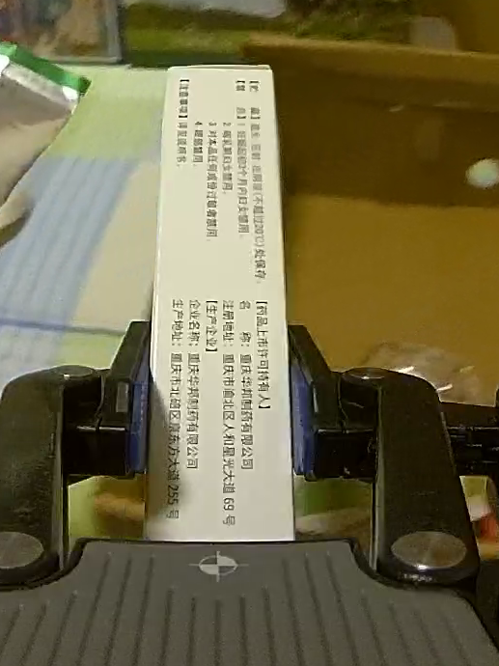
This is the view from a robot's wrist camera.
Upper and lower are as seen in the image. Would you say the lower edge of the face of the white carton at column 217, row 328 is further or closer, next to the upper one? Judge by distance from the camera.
closer
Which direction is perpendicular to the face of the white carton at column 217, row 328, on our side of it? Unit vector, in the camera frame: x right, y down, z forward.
(0.01, -0.39, -0.92)
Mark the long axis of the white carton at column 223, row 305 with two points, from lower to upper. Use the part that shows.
column 215, row 543 and column 230, row 66
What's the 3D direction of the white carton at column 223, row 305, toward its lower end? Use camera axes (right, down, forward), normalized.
(-0.01, 0.92, -0.39)
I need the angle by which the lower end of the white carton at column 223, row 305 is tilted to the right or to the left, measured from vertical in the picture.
2 deg to the left
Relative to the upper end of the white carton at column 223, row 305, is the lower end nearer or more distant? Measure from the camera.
nearer
